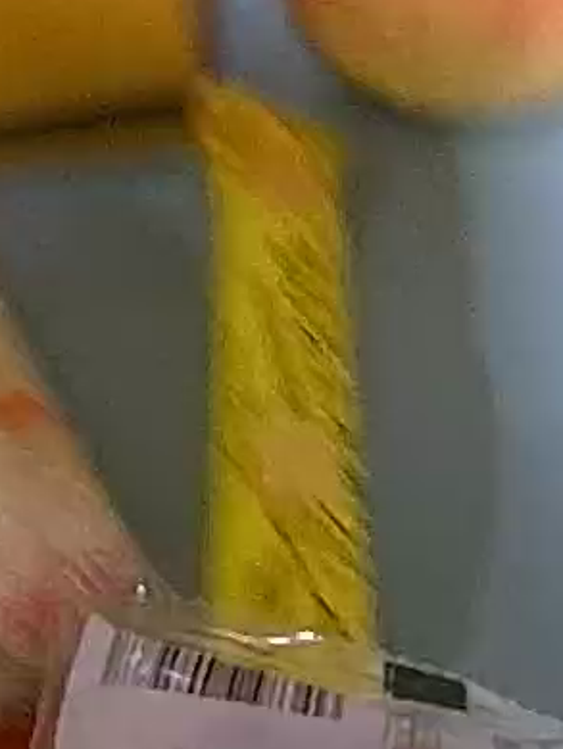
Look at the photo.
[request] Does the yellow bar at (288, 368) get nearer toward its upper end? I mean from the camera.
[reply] No.
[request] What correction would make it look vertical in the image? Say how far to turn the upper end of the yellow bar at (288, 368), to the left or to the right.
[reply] Turn it 3° right.
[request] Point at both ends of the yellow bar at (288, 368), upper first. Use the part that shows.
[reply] (275, 80) and (302, 658)
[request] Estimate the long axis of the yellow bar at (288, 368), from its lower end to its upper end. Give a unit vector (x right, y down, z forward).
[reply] (-0.03, -0.80, 0.60)
